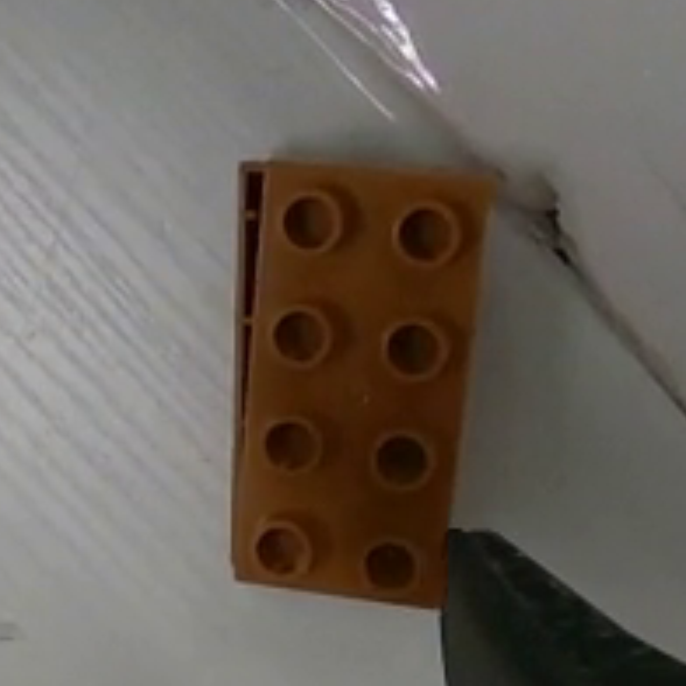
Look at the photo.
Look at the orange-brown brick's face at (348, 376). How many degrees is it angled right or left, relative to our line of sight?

5 degrees left.

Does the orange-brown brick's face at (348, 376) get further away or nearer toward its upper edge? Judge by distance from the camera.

Nearer.

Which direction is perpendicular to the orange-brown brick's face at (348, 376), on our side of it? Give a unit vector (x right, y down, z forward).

[-0.09, 0.13, -0.99]

